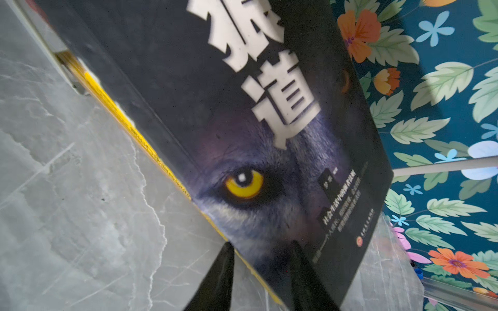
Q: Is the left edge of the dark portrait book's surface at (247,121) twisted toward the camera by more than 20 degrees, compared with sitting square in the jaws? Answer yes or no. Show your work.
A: Normal (right, down, forward): [0.45, -0.06, -0.89]
Line between the fingertips: [1.00, 0.00, -0.05]
Result: Yes
